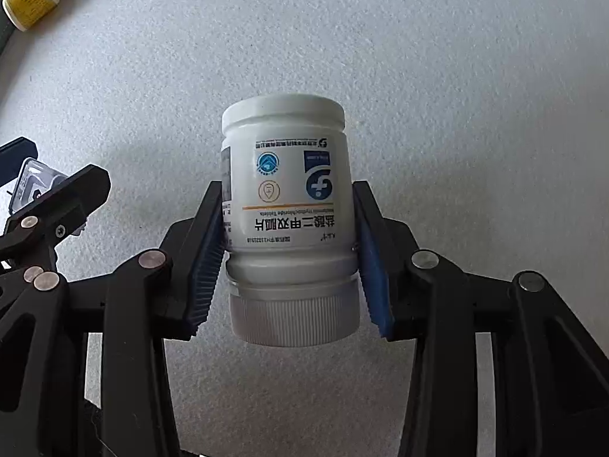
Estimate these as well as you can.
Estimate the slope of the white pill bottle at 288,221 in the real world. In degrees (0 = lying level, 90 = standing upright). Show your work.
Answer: Ends: upper 278,93; lower 298,347
Axis, lower to upper (right, down, forward): [-0.08, -0.99, -0.07]
Up: [-0.07, -0.12, -0.99]
Result: 11 deg
